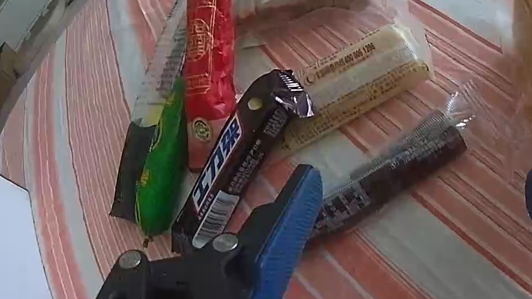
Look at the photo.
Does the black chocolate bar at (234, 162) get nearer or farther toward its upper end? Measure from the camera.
Nearer.
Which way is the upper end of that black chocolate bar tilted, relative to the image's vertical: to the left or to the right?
Right.
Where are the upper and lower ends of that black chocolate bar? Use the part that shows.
(292, 71) and (183, 256)
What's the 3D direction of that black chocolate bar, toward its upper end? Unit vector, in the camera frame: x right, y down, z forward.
(0.54, -0.83, -0.15)
